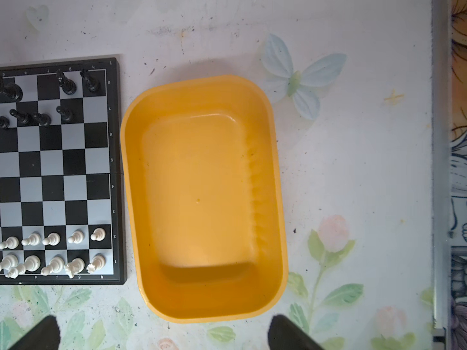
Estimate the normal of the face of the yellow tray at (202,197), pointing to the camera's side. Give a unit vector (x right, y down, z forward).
[0.24, -0.07, -0.97]
